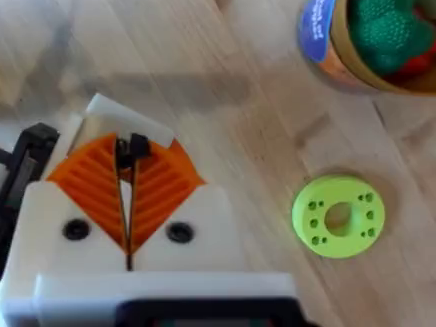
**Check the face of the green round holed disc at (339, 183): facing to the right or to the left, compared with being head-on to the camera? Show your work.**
Normal (right, down, forward): [0.24, 0.19, -0.95]
Result: Right.

